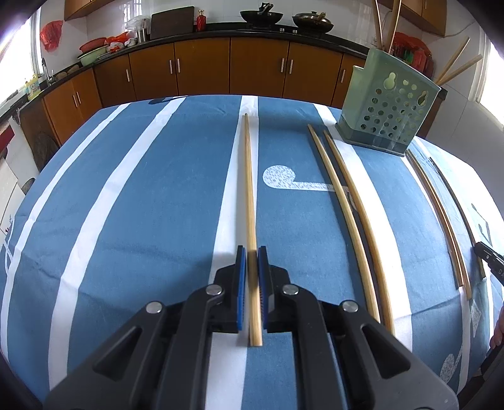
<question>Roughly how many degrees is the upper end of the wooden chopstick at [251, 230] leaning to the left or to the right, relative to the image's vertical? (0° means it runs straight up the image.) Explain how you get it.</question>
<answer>Ends: upper [246, 113]; lower [256, 346]
Result: Left by 3°.</answer>
